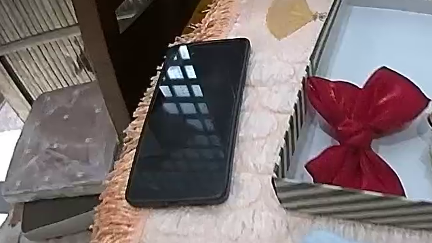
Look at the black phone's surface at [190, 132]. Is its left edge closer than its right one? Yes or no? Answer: No.
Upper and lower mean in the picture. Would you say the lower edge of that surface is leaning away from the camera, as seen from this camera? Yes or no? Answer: No.
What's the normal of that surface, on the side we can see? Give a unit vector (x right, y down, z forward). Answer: (-0.25, -0.63, -0.73)
